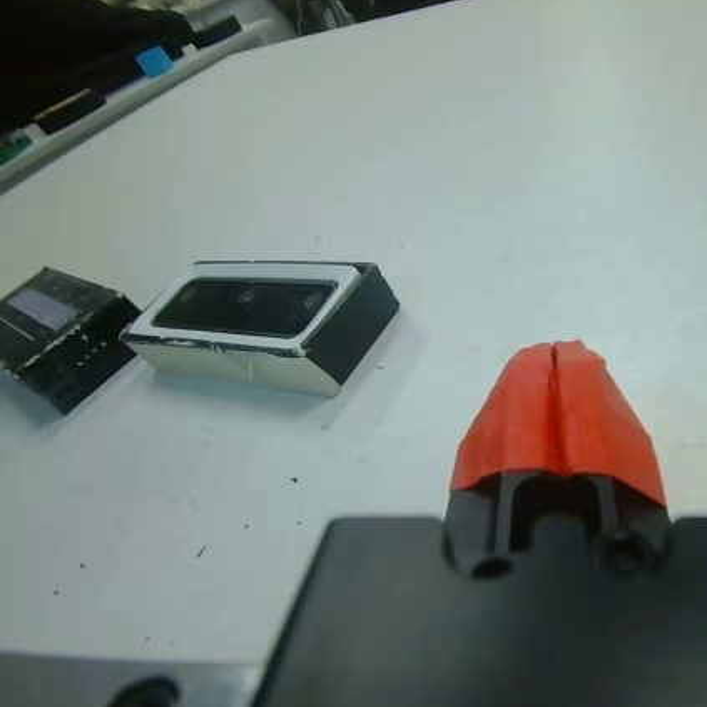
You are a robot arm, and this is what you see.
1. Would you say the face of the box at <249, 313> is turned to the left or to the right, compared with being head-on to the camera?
to the left
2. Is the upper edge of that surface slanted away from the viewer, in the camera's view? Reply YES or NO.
YES
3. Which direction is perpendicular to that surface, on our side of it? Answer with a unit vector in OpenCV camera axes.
[-0.51, -0.65, -0.56]
